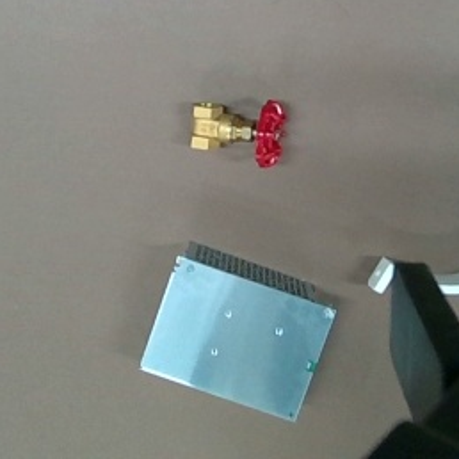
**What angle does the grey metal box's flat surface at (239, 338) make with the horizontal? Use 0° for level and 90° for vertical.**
0 degrees.

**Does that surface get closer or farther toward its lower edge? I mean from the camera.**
Farther.

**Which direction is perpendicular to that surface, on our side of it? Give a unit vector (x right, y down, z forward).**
[-0.04, 0.32, -0.95]

